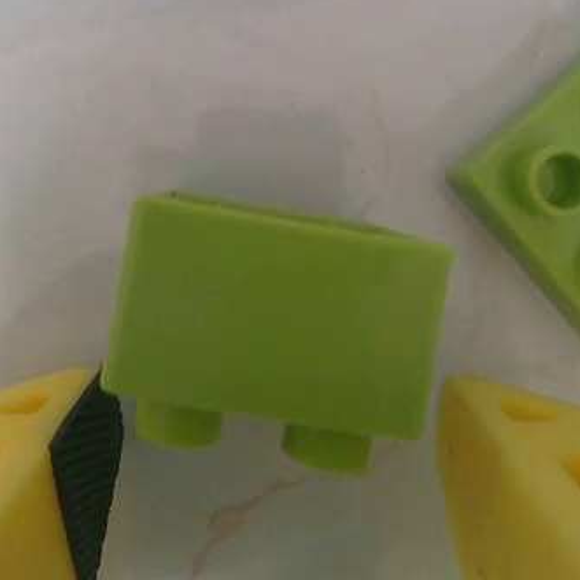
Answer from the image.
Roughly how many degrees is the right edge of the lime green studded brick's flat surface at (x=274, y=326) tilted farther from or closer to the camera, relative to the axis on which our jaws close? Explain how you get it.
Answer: Normal (right, down, forward): x=0.07, y=0.17, z=-0.98
Line between the fingertips: x=1.00, y=0.00, z=0.02
Result: 3 degrees farther
